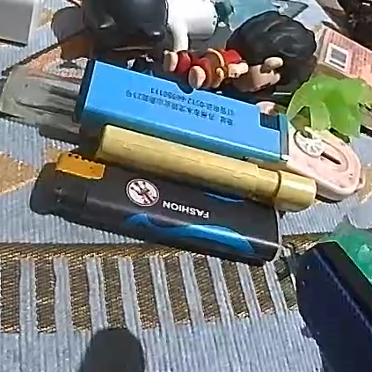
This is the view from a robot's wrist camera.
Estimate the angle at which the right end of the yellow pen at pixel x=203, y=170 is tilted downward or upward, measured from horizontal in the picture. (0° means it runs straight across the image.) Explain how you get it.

Ends: right x=316, y=199; left x=90, y=138
Result: Down by 15 degrees.

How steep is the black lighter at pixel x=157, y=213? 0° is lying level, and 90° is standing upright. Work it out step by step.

Ends: right x=282, y=242; left x=34, y=180
Axis, left to right (right, down, forward): x=0.95, y=0.25, z=0.21
Up: x=0.33, y=-0.59, z=-0.73
Result: 1 degree.

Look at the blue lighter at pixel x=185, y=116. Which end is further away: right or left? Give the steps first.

Ends: right x=287, y=148; left x=82, y=84
Axis, left to right (right, down, forward): x=0.93, y=0.28, z=0.22
Result: Right.

